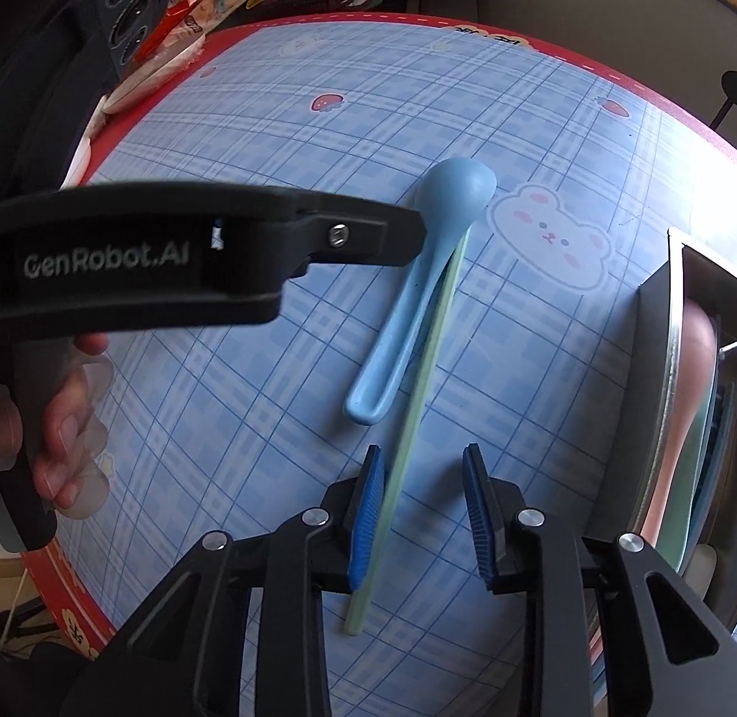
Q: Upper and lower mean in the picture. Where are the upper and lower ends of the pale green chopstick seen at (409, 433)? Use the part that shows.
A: (463, 228) and (354, 636)
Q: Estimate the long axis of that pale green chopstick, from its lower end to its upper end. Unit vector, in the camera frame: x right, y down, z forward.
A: [0.28, -0.94, 0.17]
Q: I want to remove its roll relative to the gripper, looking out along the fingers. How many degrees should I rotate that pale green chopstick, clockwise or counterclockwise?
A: Turn it 16° CCW.
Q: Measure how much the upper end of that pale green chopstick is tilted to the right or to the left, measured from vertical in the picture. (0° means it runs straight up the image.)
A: 15° right.
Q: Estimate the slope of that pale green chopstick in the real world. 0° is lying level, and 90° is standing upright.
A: 1°.
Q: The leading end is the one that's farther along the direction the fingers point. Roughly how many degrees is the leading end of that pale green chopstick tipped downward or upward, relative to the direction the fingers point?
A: 64° up.
